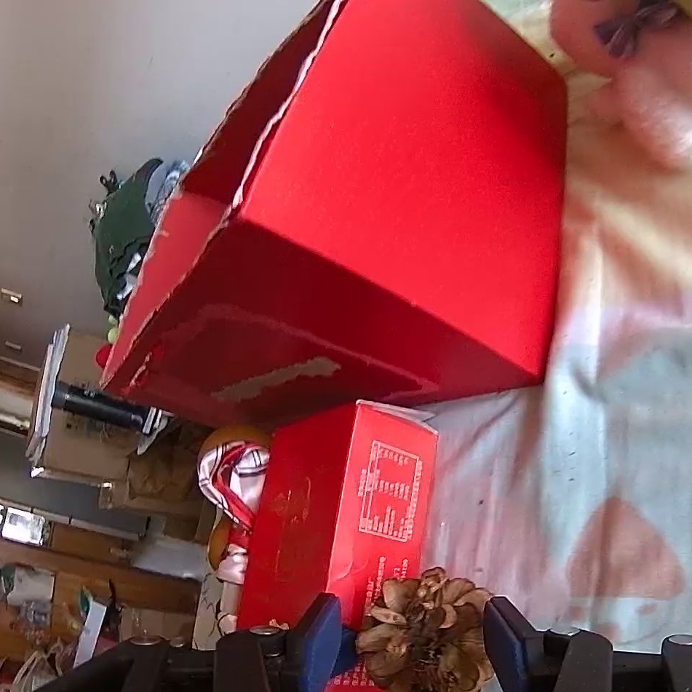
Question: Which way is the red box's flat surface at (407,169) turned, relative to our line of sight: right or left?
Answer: right

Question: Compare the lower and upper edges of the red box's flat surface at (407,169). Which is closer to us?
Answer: lower

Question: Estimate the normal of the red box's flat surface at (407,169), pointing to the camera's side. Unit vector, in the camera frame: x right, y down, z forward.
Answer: [0.54, -0.19, -0.82]

